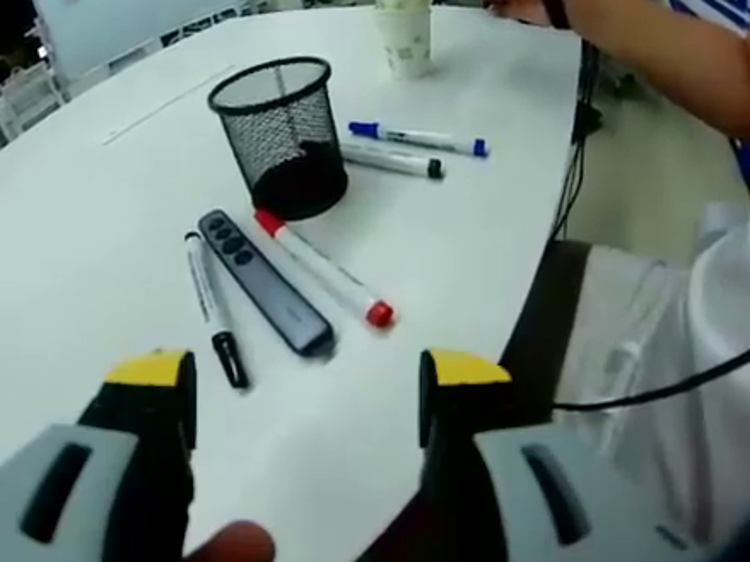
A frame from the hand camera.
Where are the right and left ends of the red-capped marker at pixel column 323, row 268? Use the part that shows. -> column 392, row 322 and column 255, row 211
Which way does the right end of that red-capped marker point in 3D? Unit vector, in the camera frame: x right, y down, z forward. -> [0.71, 0.53, -0.46]
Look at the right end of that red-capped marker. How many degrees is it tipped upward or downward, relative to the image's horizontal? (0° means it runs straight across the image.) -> downward by 39°
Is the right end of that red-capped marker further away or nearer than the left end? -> nearer
